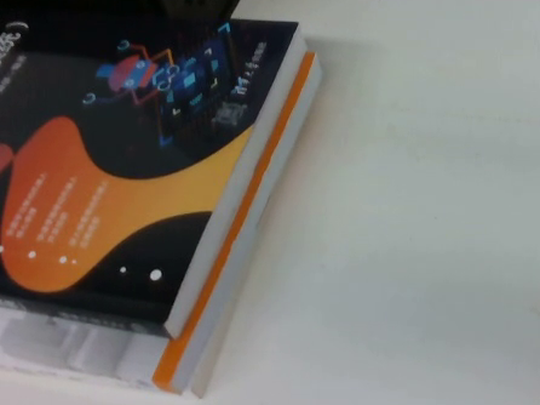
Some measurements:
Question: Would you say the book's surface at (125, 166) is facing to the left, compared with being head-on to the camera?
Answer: yes

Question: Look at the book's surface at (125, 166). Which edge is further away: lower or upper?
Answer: upper

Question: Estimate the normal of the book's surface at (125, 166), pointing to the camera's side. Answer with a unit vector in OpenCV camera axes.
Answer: (-0.22, -0.58, -0.79)

